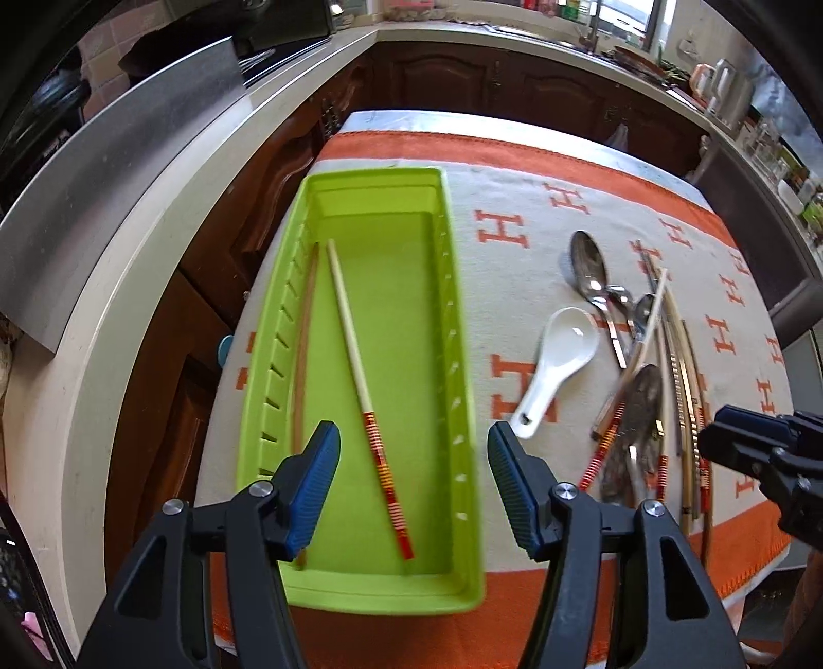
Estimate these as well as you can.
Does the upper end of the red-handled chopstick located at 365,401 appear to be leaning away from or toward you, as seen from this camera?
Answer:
away
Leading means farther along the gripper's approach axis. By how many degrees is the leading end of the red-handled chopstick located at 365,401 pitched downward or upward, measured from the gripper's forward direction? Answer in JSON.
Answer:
{"direction": "up", "degrees": 49}
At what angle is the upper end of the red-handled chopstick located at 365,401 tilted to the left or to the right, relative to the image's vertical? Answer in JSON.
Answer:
{"direction": "left", "degrees": 14}
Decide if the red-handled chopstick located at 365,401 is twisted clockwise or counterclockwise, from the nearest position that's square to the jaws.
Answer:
CCW
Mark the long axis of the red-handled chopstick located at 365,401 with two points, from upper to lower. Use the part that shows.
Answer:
331,240 and 409,560
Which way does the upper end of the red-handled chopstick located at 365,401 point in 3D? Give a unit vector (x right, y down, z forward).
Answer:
(-0.28, -0.85, 0.44)
